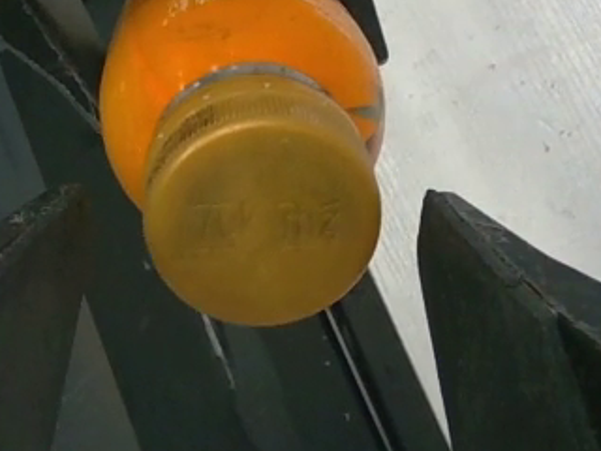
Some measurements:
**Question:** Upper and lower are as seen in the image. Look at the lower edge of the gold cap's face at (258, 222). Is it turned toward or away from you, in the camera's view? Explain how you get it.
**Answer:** Normal (right, down, forward): x=0.09, y=0.45, z=-0.89
Result: away

